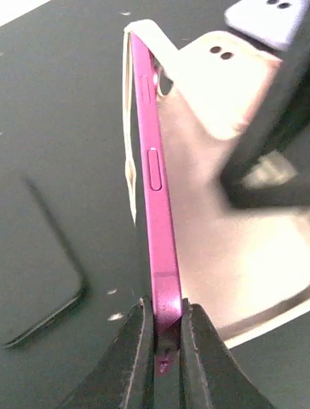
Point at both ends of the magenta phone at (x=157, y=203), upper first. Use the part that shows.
(x=140, y=32) and (x=173, y=371)
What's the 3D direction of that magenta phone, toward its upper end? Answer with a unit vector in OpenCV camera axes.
x=-0.08, y=-0.86, z=0.51
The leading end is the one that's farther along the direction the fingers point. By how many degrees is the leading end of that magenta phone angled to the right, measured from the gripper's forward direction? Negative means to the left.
-7
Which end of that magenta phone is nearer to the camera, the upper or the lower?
the lower end
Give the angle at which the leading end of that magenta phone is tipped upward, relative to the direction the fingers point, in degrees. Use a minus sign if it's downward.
34
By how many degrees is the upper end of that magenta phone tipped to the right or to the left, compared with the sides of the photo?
to the left by 6°
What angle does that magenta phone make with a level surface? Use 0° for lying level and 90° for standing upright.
3°
